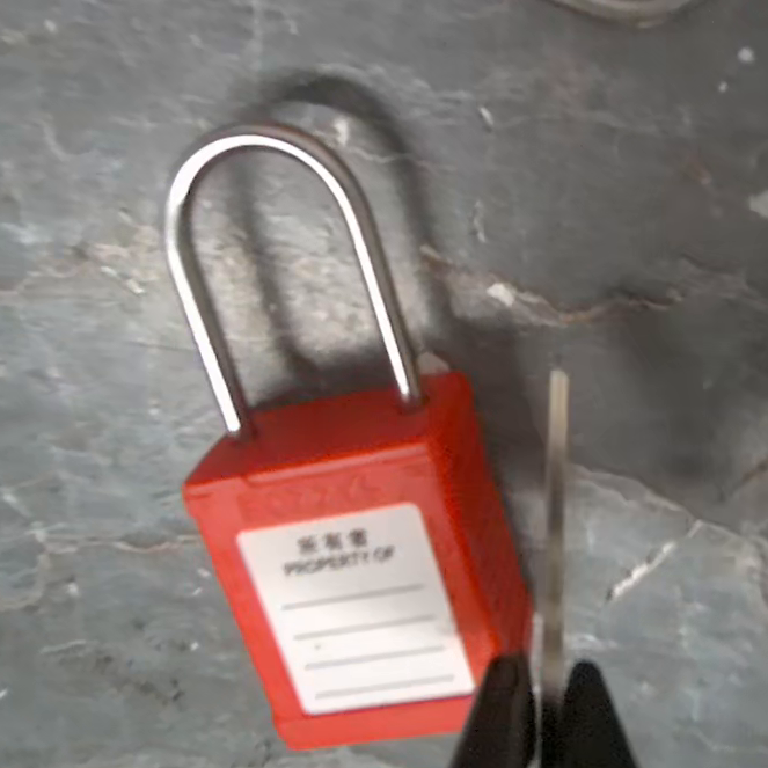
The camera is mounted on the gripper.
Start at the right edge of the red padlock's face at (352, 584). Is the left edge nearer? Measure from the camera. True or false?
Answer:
false
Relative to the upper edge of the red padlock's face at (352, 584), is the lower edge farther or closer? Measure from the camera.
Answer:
farther
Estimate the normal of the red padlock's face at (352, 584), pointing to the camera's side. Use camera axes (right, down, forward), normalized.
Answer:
[-0.27, 0.45, -0.85]
